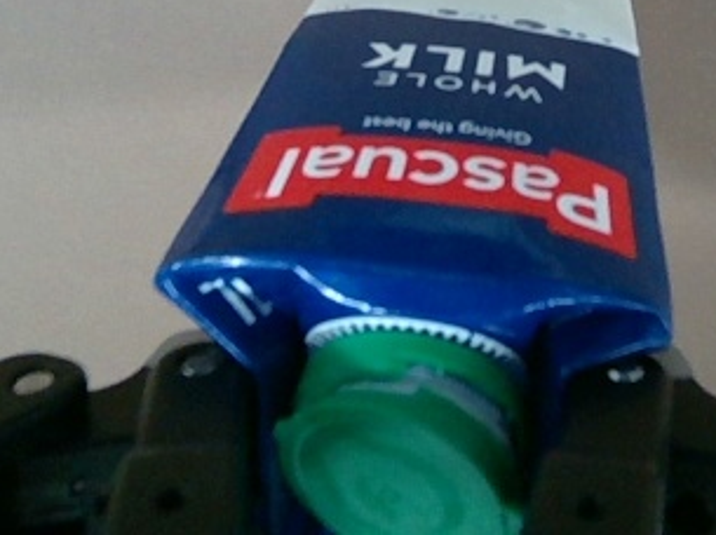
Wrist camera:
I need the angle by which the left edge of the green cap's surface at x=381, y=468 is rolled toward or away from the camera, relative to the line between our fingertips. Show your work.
Normal (right, down, forward): [-0.27, 0.63, -0.73]
Line between the fingertips: [0.99, 0.00, -0.15]
Result: Away from the camera by 9°.
